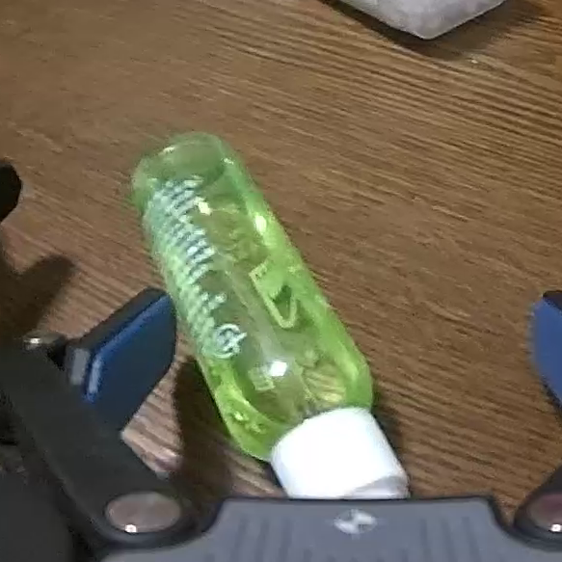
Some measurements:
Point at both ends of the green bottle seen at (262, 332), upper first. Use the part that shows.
(170, 141) and (364, 517)
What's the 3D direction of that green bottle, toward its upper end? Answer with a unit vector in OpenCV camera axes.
(-0.39, -0.72, 0.57)
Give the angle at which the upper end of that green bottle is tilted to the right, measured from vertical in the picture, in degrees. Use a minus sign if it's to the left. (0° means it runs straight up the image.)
-27
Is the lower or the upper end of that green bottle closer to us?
lower
